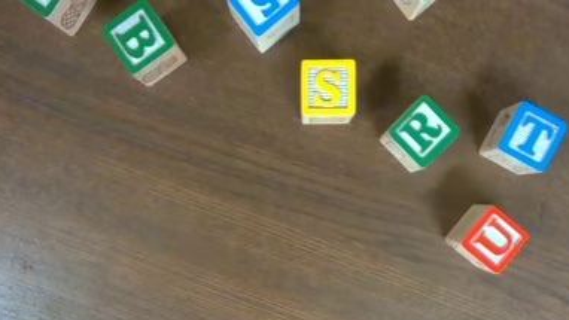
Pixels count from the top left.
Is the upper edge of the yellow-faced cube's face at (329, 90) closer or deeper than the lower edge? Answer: Deeper
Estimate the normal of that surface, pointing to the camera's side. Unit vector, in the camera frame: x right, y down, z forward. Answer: x=-0.03, y=-0.10, z=-0.99
